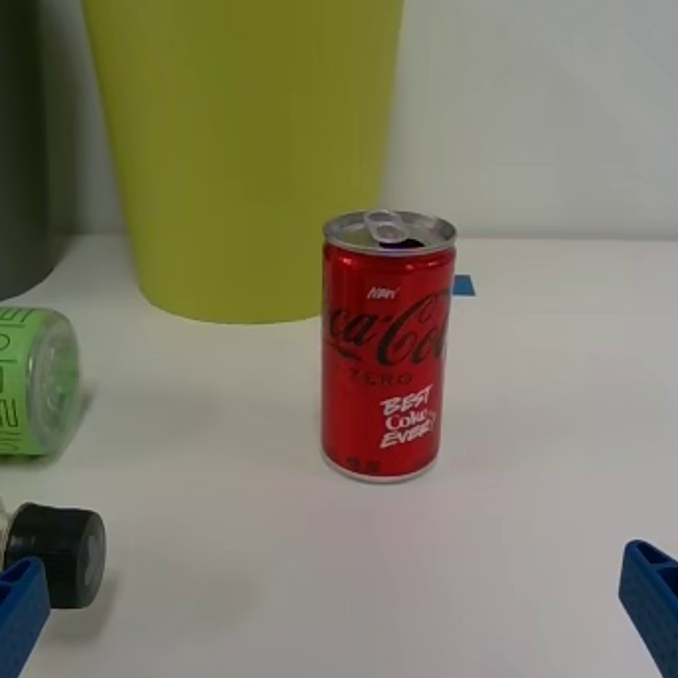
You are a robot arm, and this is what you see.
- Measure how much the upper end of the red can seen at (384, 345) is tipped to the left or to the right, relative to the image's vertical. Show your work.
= Ends: upper (389, 210); lower (379, 480)
Result: 2 degrees to the right
